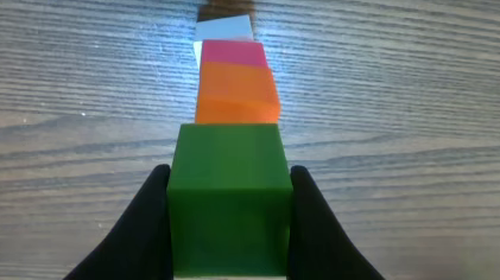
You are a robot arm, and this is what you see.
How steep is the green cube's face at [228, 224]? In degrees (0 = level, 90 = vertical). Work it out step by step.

Normal (right, down, forward): x=0.05, y=0.35, z=-0.93
Up: x=0.07, y=0.58, z=-0.81
Result: 15 degrees

